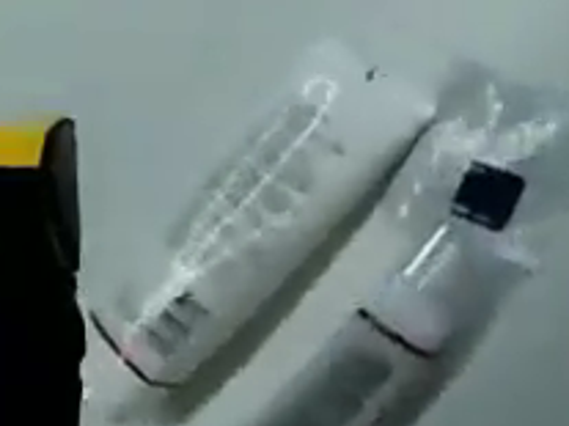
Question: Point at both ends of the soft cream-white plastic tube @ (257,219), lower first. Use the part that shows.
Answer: (128,366) and (382,62)

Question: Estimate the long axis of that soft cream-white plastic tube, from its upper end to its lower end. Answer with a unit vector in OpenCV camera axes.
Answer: (-0.61, 0.79, -0.01)

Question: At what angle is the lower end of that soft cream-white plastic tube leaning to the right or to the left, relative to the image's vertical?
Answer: To the left by 40°.

